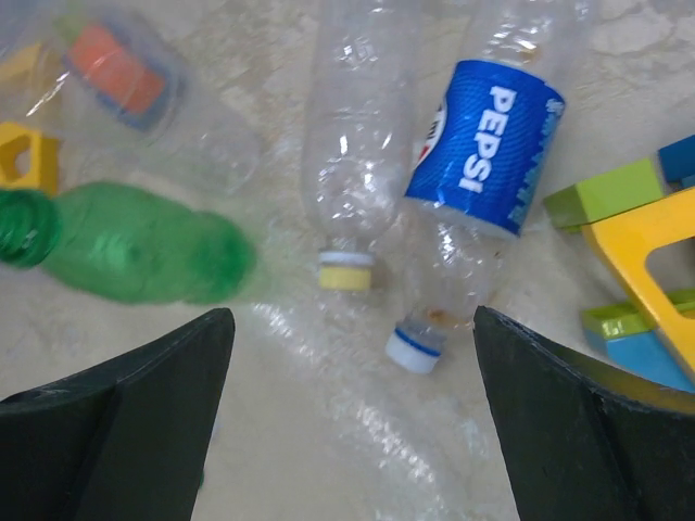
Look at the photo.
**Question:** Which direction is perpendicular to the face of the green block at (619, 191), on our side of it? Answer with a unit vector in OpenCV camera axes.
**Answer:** x=-0.22, y=0.00, z=-0.98

